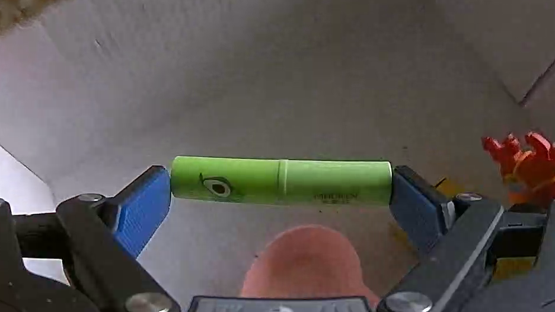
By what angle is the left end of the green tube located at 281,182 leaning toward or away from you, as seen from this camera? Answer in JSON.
{"direction": "away", "degrees": 8}

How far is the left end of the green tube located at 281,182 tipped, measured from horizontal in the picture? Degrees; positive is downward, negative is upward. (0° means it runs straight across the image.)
-1

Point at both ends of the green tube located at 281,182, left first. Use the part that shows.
170,178 and 391,182

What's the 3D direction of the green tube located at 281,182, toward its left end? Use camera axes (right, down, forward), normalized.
[-0.99, -0.01, 0.14]

